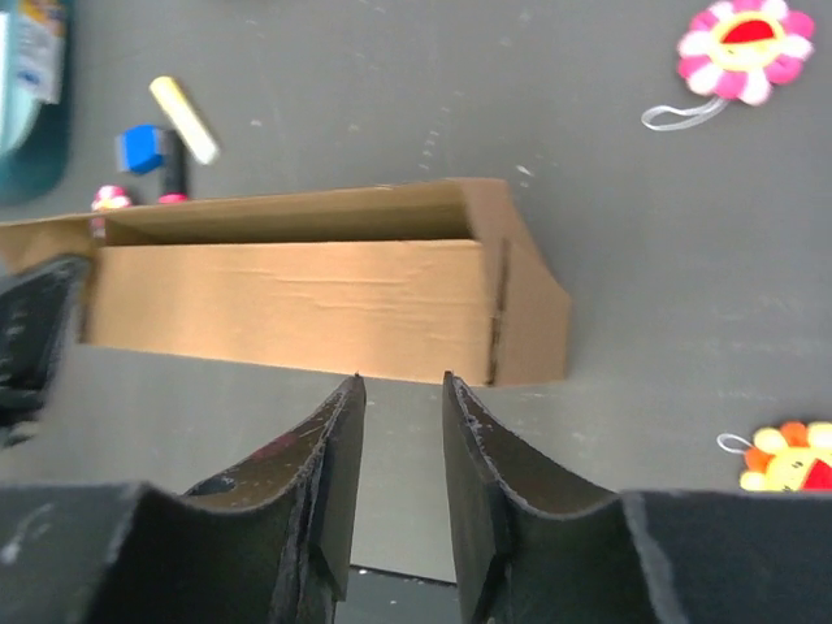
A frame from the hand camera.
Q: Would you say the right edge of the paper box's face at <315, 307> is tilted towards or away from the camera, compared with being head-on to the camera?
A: Towards the camera.
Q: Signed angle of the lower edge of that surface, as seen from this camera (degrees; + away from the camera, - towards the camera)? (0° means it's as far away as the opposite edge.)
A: -5
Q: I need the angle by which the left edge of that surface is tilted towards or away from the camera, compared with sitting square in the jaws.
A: 25° away from the camera.
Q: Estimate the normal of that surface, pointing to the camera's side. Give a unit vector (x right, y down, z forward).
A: (-0.41, -0.07, -0.91)
